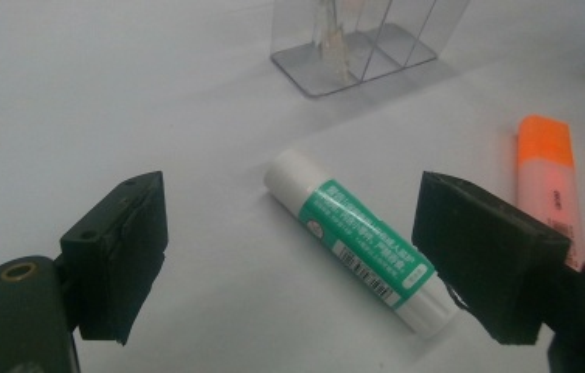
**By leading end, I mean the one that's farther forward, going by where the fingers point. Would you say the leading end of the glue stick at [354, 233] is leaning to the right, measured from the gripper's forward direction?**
No

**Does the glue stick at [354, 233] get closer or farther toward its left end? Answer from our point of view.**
Farther

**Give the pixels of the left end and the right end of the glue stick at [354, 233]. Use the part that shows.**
[275, 160] and [448, 321]

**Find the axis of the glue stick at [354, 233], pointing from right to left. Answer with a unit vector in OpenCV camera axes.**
(-0.68, -0.65, 0.35)

